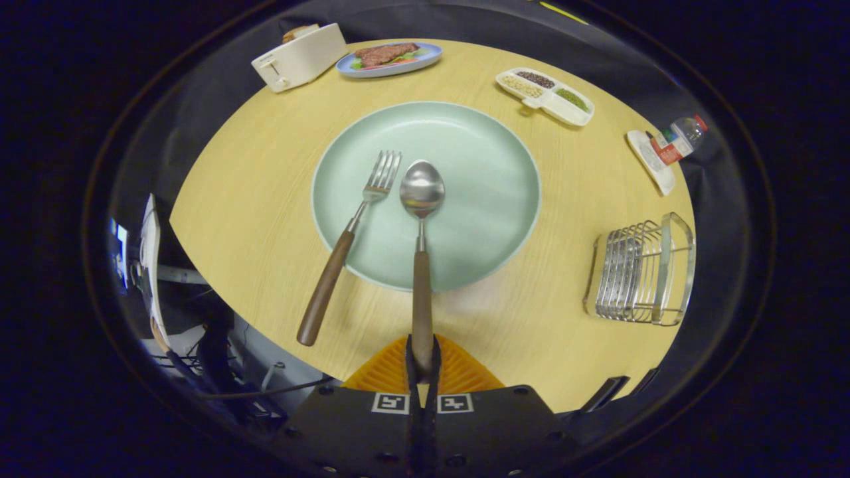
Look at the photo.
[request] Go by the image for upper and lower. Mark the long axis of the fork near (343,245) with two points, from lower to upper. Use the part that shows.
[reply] (303,344) and (400,151)
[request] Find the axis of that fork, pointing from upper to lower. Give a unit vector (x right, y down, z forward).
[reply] (-0.20, 0.82, -0.54)
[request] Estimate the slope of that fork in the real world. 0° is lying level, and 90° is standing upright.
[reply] 23°
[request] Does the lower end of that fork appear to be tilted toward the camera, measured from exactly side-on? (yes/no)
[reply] yes
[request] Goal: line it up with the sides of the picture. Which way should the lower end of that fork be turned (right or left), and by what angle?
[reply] turn it 26° right
